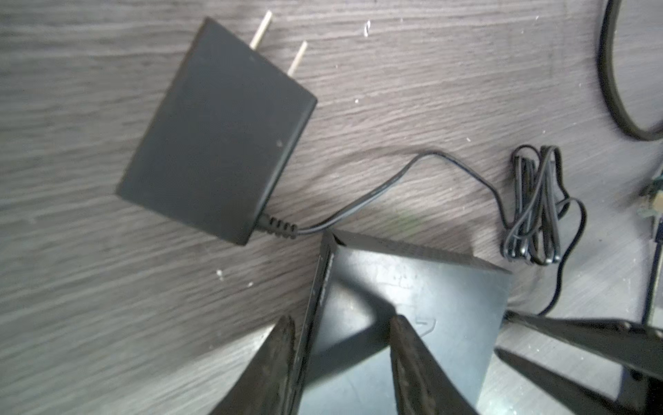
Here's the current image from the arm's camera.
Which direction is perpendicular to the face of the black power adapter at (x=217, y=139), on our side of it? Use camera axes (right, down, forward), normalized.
x=0.34, y=0.17, z=-0.92
